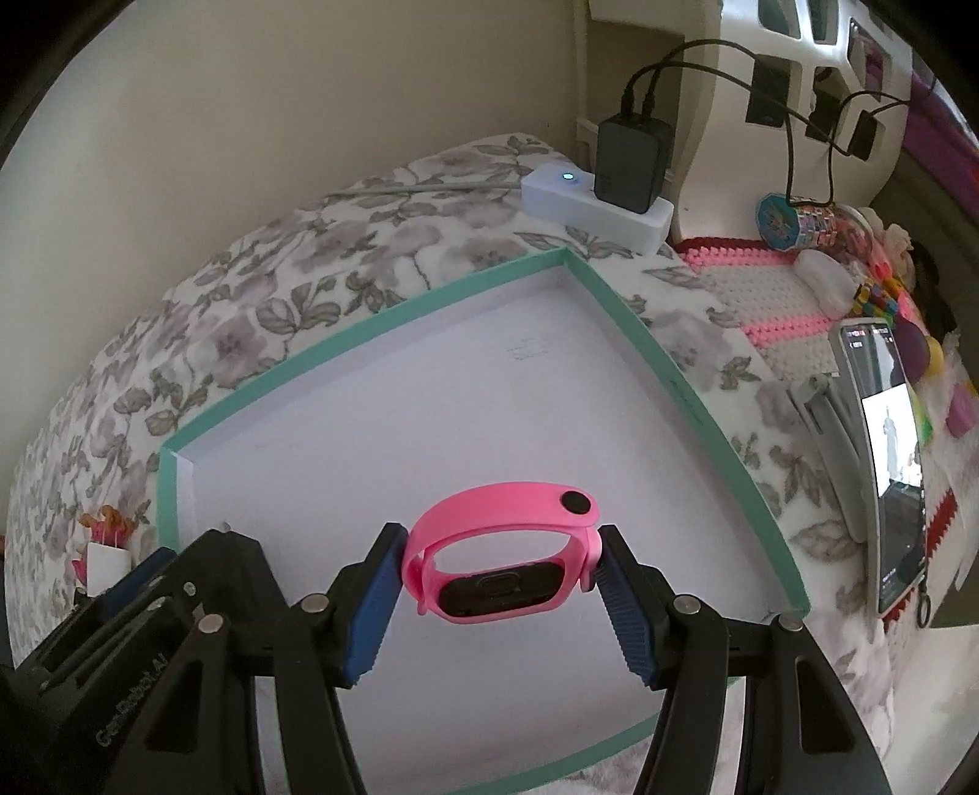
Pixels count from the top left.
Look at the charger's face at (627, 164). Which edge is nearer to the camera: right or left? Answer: The right edge.
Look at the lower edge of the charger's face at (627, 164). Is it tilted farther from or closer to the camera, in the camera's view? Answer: Farther from the camera.
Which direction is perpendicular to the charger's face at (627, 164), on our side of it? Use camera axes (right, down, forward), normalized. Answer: (-0.53, 0.77, -0.35)
